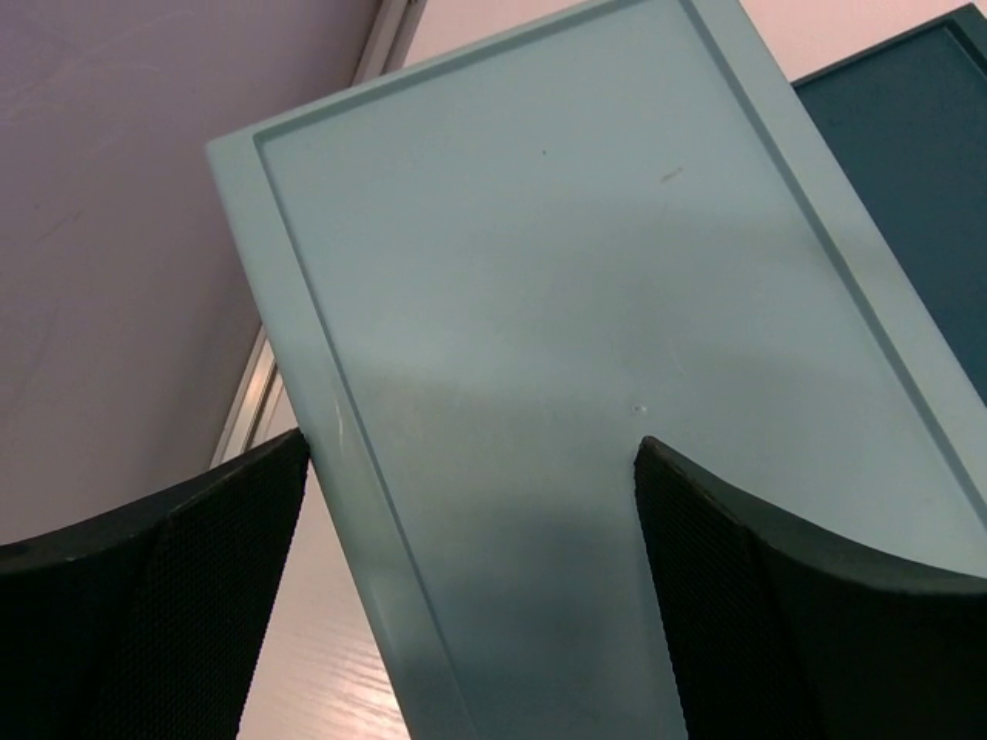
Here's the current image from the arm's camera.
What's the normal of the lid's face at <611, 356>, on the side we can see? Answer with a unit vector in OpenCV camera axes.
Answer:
x=0.01, y=-0.25, z=-0.97
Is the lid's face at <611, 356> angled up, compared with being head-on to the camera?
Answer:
yes
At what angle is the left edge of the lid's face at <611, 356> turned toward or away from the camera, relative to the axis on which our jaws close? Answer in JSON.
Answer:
{"direction": "toward", "degrees": 1}
